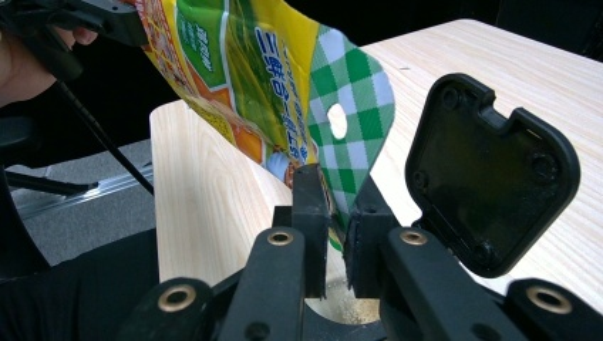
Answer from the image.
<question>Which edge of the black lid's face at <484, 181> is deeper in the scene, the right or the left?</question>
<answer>left</answer>
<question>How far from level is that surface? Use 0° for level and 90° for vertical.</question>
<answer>82 degrees</answer>
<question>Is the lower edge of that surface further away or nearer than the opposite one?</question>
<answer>further away</answer>
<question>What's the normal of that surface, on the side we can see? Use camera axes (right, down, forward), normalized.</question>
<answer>(-0.96, 0.17, -0.21)</answer>
